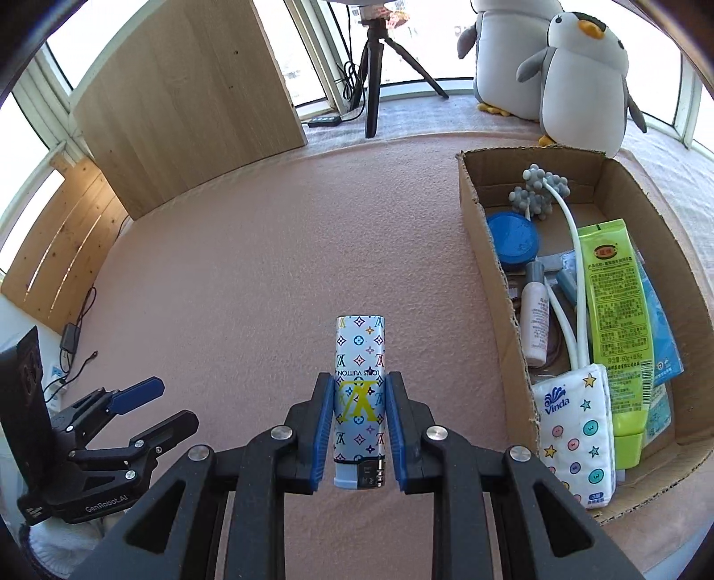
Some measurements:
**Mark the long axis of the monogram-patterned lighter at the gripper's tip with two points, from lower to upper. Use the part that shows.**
column 360, row 489 and column 358, row 315

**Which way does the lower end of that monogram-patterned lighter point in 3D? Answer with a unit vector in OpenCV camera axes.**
(0.01, 0.93, -0.36)

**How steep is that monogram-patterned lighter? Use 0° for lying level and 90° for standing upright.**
11 degrees

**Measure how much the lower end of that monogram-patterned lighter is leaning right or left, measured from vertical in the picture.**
1 degree right

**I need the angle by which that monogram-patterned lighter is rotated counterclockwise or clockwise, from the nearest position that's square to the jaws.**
1 degree counterclockwise

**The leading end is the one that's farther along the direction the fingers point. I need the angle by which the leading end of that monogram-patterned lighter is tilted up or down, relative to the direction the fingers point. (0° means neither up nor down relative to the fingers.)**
58 degrees up

